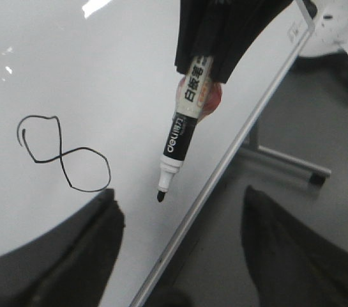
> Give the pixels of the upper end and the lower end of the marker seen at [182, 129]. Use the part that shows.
[206, 55] and [158, 201]
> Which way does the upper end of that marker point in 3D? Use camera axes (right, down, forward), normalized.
[0.30, -0.93, -0.21]
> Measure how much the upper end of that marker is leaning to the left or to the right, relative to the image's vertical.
18 degrees right
